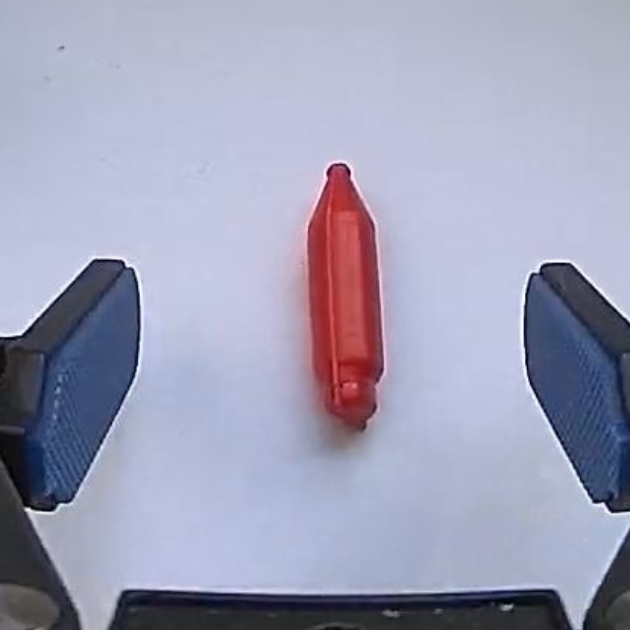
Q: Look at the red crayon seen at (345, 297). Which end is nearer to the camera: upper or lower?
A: lower
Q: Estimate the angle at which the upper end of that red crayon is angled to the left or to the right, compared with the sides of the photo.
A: left by 4 degrees
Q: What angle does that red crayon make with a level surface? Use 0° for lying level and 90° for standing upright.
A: 2 degrees
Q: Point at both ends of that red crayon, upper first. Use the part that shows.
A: (337, 164) and (353, 429)
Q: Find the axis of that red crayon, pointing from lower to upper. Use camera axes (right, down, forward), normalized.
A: (-0.04, -0.92, 0.39)
